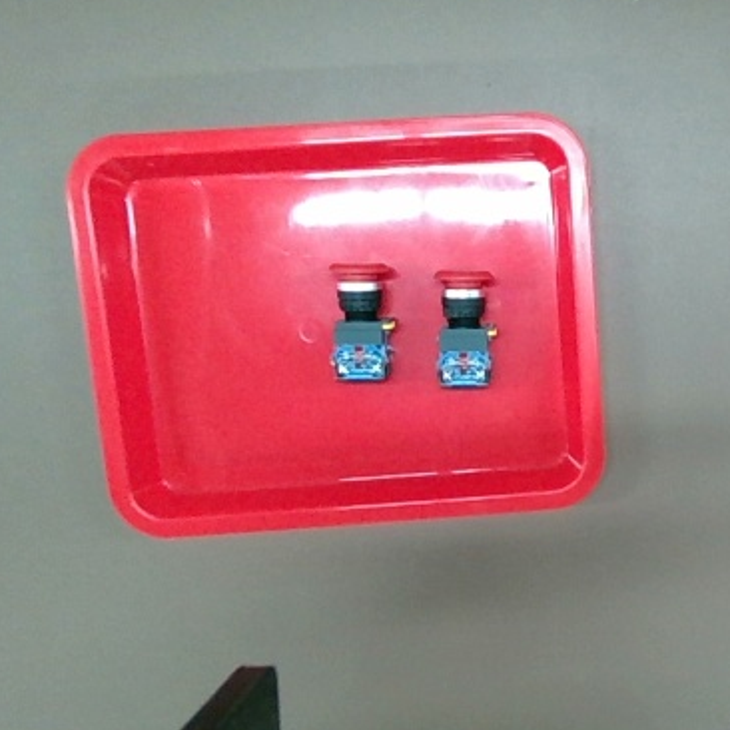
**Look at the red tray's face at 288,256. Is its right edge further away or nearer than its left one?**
Nearer.

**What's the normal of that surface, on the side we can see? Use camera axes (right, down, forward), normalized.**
(-0.17, 0.10, -0.98)

